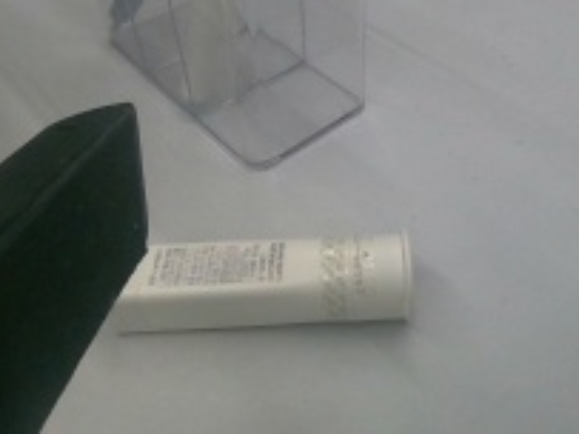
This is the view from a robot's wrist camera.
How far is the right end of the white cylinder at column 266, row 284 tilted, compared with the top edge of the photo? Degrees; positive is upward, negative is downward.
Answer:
3
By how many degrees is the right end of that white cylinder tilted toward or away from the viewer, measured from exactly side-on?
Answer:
Toward by 10°
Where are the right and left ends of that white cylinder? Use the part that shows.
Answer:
column 411, row 276 and column 113, row 291
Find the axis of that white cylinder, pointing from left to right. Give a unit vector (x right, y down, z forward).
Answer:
x=0.99, y=-0.05, z=-0.13
